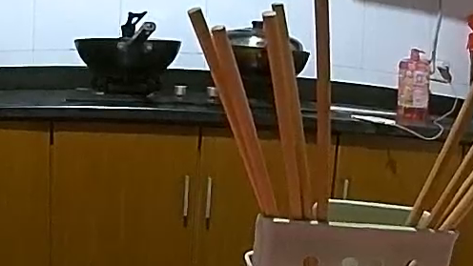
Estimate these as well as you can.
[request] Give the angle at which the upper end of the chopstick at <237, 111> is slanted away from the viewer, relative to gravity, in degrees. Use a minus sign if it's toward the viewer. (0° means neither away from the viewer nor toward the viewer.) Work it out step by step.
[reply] Ends: upper <201, 6>; lower <270, 217>
Axis, lower to upper (right, down, forward): [-0.26, -0.83, -0.50]
Up: [0.08, -0.99, -0.08]
Result: -27
